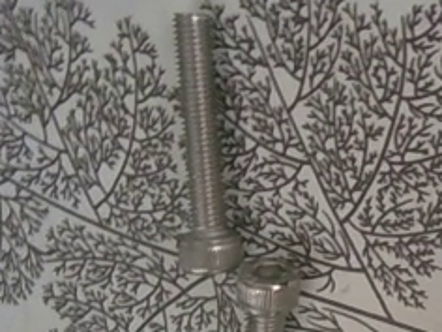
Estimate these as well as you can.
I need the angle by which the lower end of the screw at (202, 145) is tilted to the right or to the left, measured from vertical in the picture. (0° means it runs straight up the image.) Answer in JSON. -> {"direction": "right", "degrees": 4}
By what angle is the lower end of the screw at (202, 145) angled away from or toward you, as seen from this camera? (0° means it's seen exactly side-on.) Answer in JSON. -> {"direction": "away", "degrees": 4}
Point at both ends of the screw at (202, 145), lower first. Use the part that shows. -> (211, 272) and (193, 13)
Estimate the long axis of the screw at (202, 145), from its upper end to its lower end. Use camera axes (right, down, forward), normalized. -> (0.05, 0.99, 0.10)
